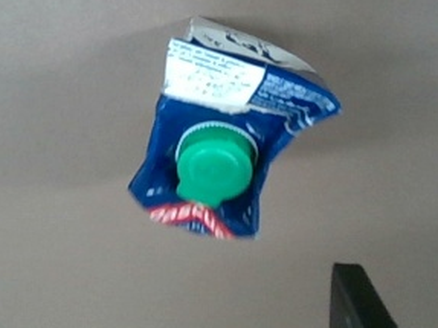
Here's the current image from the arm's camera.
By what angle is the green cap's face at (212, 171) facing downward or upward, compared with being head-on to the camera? Down by 37 deg
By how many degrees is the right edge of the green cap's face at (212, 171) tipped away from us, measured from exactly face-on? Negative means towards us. -4
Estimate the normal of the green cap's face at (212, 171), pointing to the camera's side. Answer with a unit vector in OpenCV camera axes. [-0.05, 0.59, -0.80]
